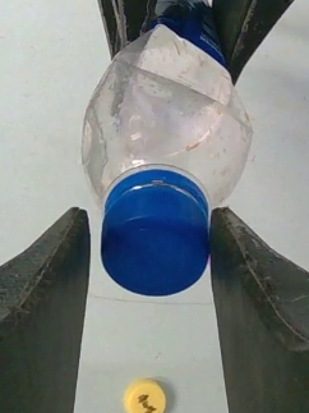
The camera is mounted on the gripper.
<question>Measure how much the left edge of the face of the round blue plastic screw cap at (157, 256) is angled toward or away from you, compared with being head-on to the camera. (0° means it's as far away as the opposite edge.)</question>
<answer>Toward me by 4°.</answer>
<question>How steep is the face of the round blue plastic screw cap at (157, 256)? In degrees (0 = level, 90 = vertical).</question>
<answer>32°.</answer>
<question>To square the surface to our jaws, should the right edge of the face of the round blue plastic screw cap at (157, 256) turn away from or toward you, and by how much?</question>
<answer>Turn it toward me by 3°.</answer>
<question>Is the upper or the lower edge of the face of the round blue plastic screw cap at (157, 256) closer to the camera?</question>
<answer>The upper edge.</answer>
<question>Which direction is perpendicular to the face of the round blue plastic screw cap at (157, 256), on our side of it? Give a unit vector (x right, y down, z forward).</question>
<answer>(0.06, 0.46, -0.88)</answer>
